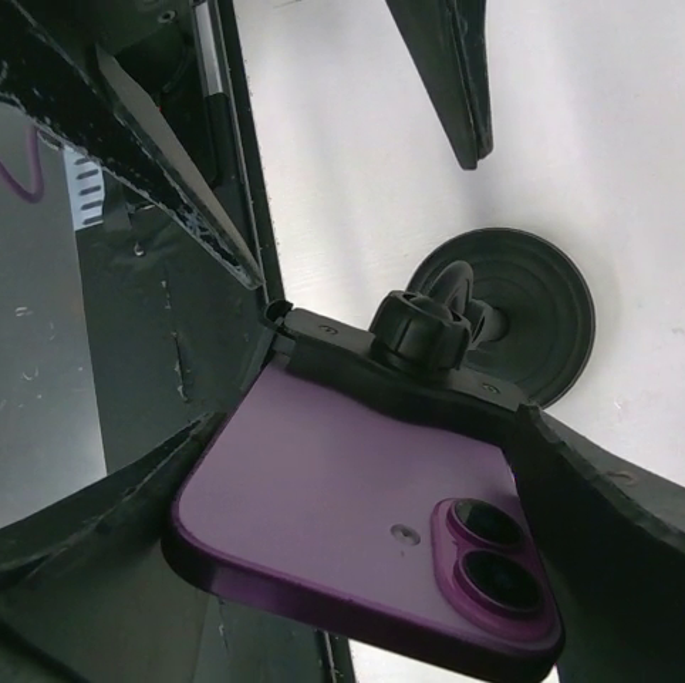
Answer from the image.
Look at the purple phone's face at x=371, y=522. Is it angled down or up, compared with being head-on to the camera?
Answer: Up.
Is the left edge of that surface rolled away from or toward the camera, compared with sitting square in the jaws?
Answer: Toward.
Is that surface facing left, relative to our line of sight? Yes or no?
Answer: No.
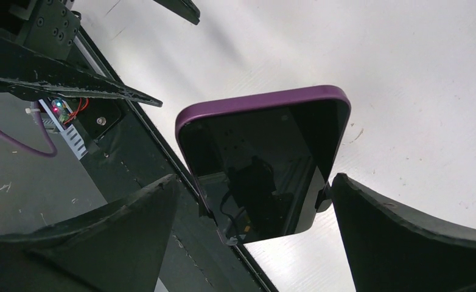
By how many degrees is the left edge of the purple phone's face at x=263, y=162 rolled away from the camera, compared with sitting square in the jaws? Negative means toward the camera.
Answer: -8
